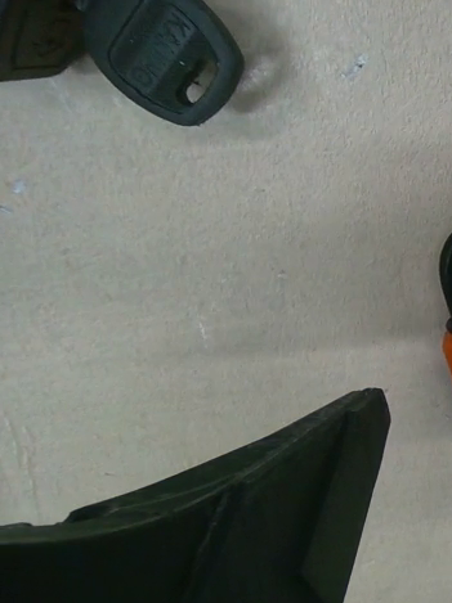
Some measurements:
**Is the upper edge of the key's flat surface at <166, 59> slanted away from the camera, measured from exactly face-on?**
No.

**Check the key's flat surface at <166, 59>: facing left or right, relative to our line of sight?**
Left.

